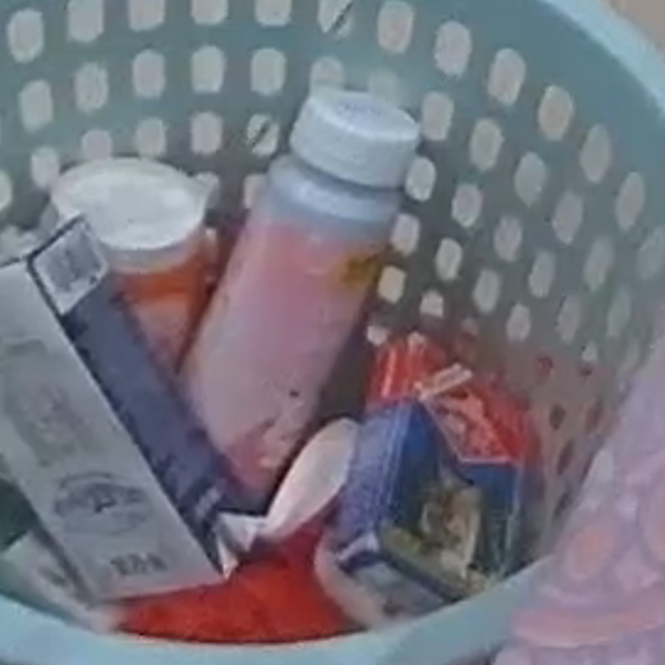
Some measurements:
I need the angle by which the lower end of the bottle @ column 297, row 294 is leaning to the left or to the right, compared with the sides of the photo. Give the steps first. Ends: lower column 216, row 489; upper column 372, row 95
Result: to the left by 22°
